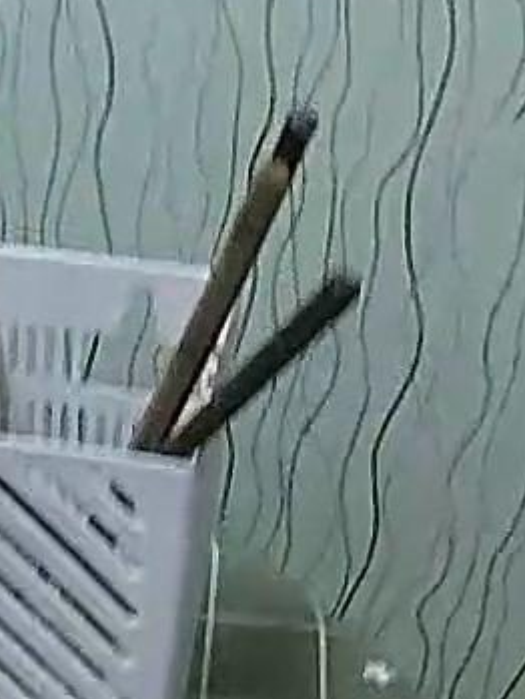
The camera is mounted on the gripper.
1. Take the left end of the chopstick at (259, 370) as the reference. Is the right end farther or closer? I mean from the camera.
Closer
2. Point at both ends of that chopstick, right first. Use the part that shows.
(352, 278) and (164, 461)
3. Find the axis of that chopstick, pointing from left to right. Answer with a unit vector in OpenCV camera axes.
[0.48, -0.47, -0.74]
